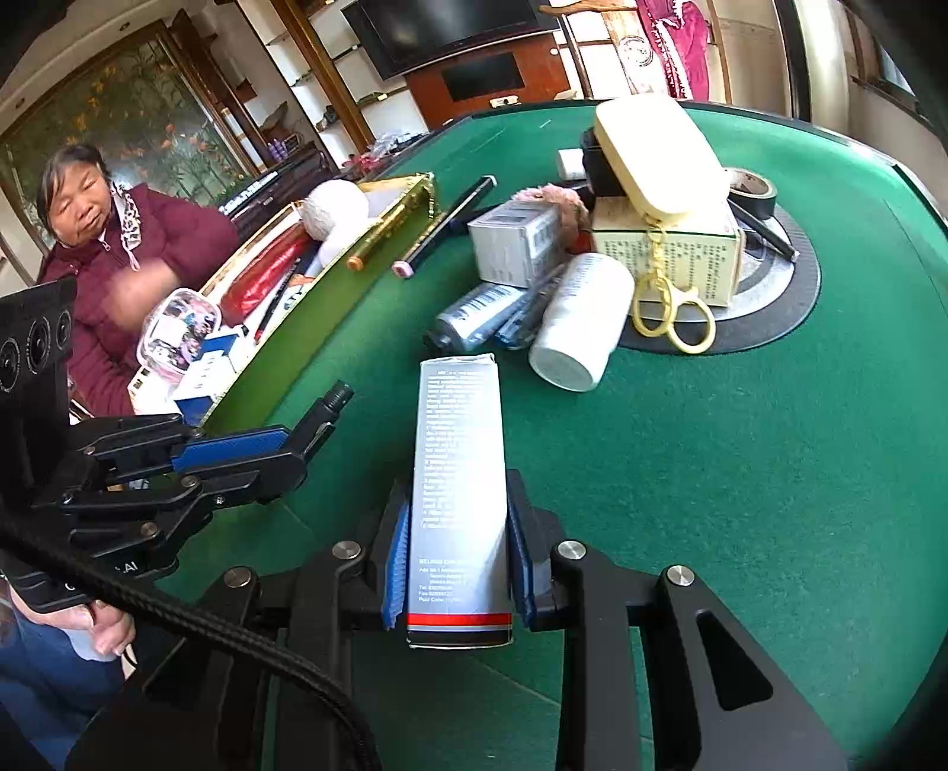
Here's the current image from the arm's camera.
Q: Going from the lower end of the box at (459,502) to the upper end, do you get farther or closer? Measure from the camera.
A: farther
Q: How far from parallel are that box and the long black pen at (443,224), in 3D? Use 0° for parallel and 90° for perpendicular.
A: 32°
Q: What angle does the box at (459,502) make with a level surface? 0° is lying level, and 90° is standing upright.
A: 1°
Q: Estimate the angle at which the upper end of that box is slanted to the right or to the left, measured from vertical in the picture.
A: 0°
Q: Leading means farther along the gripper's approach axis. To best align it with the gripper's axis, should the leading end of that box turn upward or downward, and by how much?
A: turn it 39° downward
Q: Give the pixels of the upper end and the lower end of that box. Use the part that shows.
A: (458,354) and (460,648)
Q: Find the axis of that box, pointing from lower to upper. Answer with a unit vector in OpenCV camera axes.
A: [-0.03, -0.80, 0.60]
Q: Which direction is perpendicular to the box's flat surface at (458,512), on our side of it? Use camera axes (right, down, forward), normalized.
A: [0.02, -0.60, -0.80]
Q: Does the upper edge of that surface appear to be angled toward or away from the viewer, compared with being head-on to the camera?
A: away from the viewer
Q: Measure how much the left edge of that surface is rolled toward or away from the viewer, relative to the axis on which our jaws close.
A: 2° away from the viewer
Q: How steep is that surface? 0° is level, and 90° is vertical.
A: 19°
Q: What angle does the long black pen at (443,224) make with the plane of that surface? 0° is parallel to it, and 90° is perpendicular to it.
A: 10°
